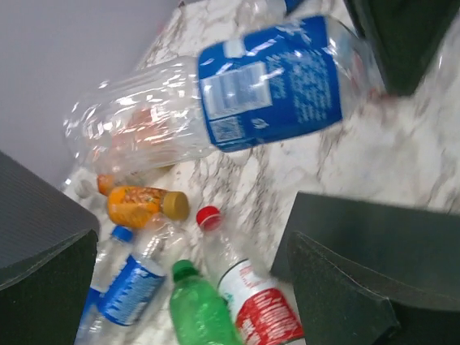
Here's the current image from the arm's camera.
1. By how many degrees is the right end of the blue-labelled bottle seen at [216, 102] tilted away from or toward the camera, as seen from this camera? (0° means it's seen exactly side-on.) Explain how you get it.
Ends: right [379, 57]; left [69, 144]
Axis, left to right (right, down, forward): x=0.96, y=-0.20, z=-0.22
Result: 15° toward
